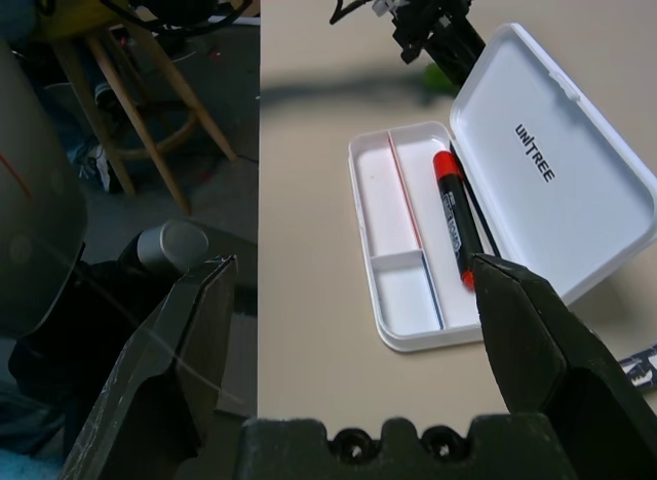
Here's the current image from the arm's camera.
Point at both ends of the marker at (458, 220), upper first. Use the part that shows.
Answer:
(442, 151) and (475, 289)
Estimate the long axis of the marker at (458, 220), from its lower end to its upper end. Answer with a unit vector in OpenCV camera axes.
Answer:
x=0.02, y=-0.79, z=0.62
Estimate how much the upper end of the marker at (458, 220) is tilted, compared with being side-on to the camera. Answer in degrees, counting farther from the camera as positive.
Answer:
40
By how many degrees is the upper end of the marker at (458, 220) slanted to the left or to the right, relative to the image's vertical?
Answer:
left by 13°
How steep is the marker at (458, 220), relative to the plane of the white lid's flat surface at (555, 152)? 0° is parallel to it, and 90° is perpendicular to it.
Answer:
3°
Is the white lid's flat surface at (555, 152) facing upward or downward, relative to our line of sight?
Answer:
up
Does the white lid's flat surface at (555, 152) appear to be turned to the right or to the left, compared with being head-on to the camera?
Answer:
left
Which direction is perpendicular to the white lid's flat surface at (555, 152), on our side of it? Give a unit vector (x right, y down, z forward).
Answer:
x=-0.95, y=-0.16, z=-0.26
